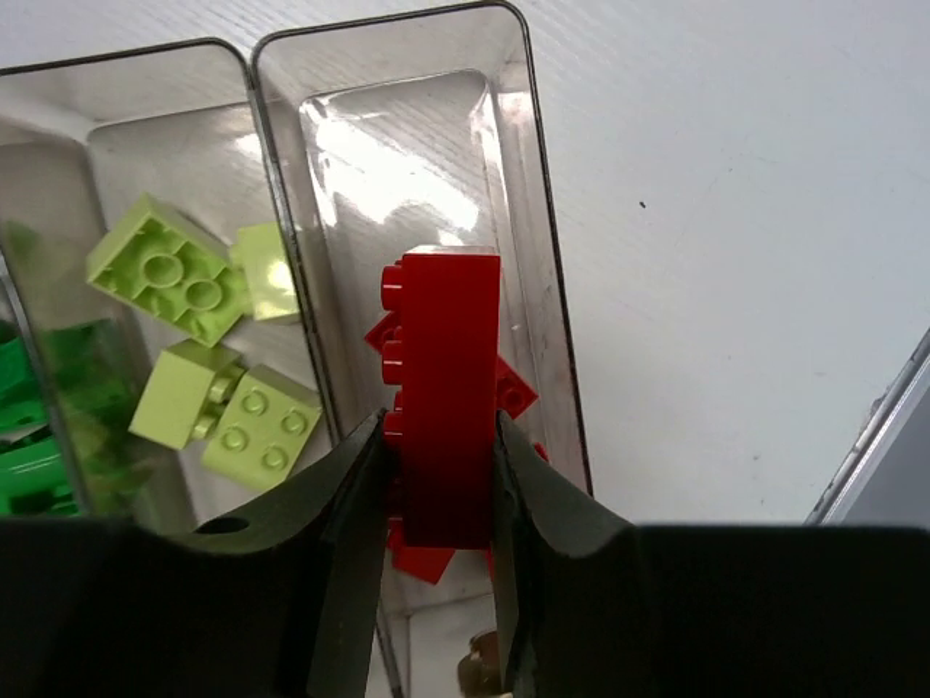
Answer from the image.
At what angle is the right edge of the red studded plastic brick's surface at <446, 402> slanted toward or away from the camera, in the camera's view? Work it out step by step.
Normal (right, down, forward): (0.04, 0.23, -0.97)
Result: 0°
